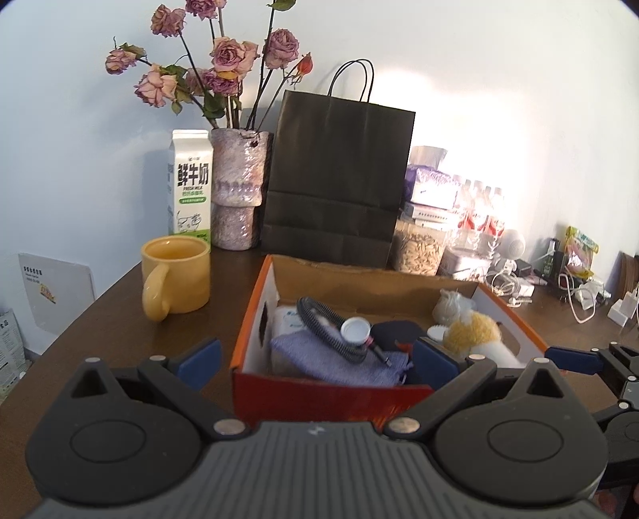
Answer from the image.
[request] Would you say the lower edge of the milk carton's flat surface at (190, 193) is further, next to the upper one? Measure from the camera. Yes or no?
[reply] yes
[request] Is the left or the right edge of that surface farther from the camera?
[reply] right
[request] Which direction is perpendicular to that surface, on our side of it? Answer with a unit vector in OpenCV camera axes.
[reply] x=0.62, y=0.35, z=-0.70
